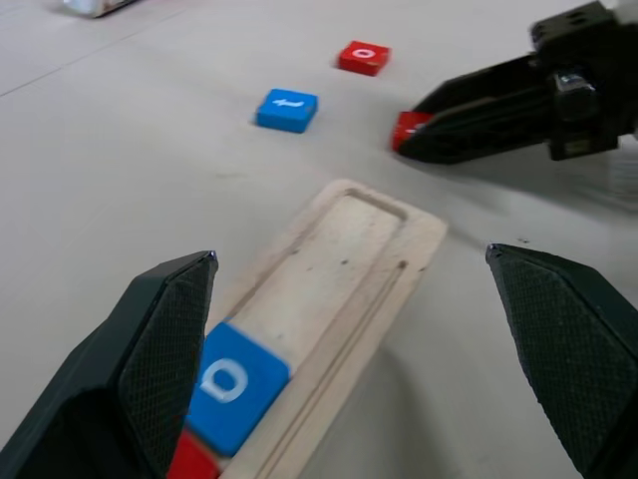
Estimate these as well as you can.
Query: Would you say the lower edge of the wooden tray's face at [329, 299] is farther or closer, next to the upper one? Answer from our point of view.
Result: closer
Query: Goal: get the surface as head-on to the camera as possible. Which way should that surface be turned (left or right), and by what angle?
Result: 0 degrees
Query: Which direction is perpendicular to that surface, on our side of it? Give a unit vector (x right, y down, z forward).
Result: (-0.03, -0.67, -0.74)
